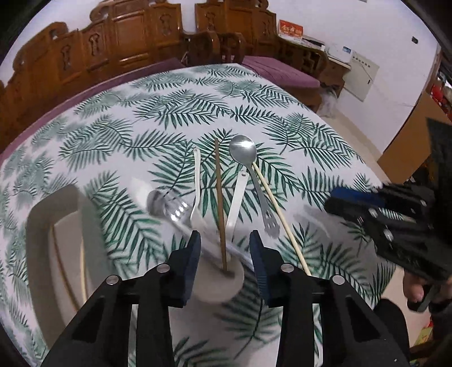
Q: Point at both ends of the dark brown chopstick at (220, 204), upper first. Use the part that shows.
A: (216, 138) and (225, 271)
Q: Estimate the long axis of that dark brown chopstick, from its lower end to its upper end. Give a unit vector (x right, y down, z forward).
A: x=-0.07, y=-0.75, z=0.66
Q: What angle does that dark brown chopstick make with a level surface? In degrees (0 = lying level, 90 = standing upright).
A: 6°
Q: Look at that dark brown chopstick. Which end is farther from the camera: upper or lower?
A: Upper
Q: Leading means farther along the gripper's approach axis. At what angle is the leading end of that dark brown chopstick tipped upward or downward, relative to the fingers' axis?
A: Up by 36°
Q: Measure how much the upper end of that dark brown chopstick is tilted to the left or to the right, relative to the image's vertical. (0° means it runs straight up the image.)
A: Left by 4°
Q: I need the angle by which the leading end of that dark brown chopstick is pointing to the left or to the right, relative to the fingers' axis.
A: Left by 5°
